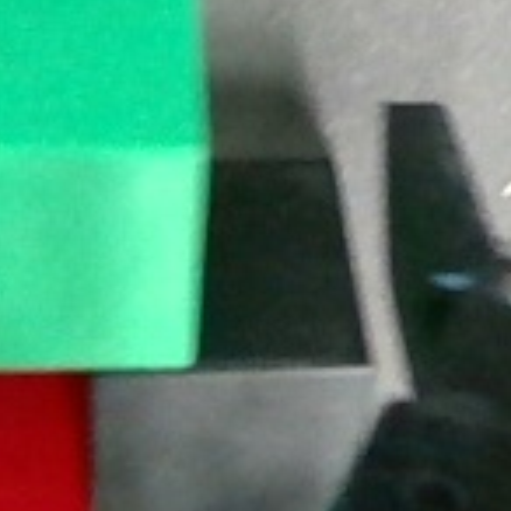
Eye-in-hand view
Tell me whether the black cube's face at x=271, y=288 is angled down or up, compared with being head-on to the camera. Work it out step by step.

Normal (right, down, forward): x=0.19, y=-0.75, z=-0.63
Result: up

